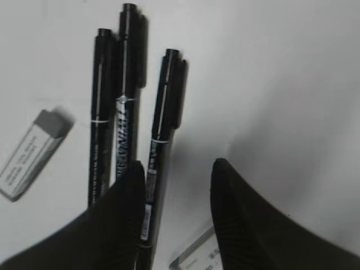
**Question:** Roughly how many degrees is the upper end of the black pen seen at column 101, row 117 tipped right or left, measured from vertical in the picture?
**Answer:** 2° right

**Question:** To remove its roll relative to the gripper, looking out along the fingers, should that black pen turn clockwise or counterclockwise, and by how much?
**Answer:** turn it 5° counterclockwise

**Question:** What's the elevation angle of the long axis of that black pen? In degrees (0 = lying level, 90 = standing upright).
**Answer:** 3°

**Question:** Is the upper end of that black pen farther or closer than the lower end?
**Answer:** closer

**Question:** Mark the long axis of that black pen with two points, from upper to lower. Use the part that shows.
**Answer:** column 104, row 28 and column 98, row 205

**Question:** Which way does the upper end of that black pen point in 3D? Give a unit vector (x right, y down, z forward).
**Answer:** [0.09, -0.96, -0.25]

